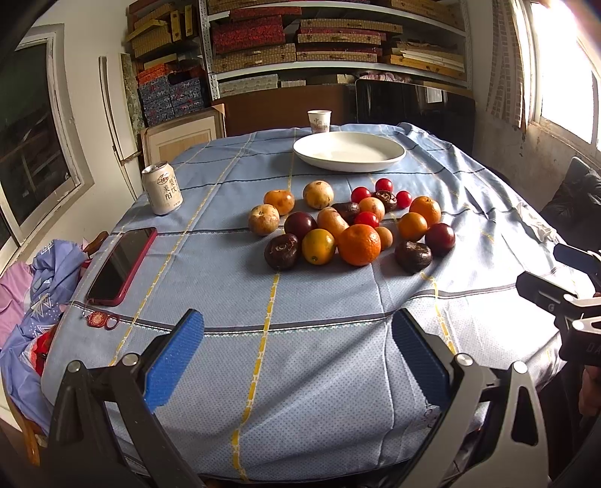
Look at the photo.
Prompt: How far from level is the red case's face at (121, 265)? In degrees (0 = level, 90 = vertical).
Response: 7 degrees

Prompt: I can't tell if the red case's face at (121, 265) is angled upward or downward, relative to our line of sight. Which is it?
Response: upward

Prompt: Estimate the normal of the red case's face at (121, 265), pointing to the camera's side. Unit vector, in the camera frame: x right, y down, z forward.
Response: x=-0.04, y=-0.77, z=-0.64

